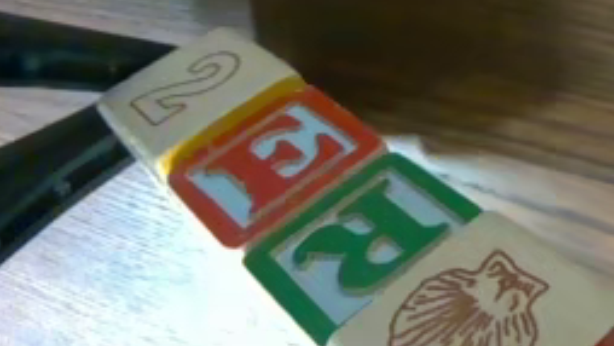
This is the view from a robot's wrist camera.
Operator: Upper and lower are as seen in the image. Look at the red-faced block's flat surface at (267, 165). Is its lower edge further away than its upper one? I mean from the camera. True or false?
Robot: false
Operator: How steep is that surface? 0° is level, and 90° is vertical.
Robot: 63°
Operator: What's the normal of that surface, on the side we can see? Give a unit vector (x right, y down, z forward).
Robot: (-0.39, -0.67, -0.63)
